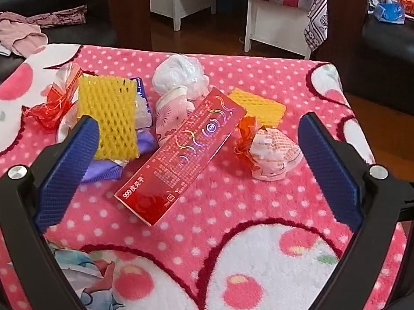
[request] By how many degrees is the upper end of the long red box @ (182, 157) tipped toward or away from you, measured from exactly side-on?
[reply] 12° away from me.
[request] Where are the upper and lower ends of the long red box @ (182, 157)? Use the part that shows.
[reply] (230, 98) and (133, 212)
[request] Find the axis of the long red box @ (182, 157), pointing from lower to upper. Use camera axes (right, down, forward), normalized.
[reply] [0.59, -0.77, 0.26]
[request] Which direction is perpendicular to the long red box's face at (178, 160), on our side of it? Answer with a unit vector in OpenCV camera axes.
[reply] [0.14, -0.21, -0.97]
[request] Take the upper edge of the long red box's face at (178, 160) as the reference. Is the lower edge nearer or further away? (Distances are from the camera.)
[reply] Nearer.
